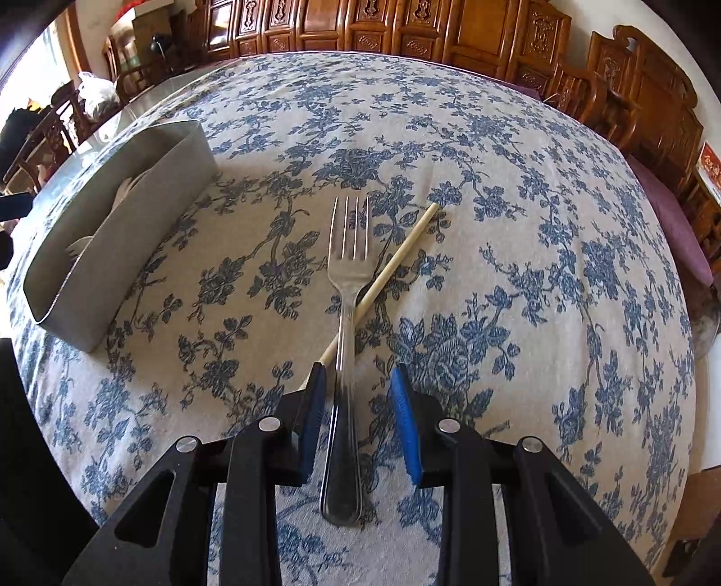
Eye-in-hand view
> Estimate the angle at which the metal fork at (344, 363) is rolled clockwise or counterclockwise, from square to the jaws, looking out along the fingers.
0°
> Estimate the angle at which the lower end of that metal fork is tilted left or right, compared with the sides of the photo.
1° left
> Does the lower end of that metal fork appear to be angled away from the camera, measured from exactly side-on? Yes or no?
No
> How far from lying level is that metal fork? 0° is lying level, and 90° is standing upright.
1°
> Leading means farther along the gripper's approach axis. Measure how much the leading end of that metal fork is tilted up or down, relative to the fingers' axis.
48° up
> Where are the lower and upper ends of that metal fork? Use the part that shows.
(342, 525) and (349, 197)
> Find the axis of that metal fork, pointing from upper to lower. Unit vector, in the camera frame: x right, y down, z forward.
(0.00, 0.87, -0.50)
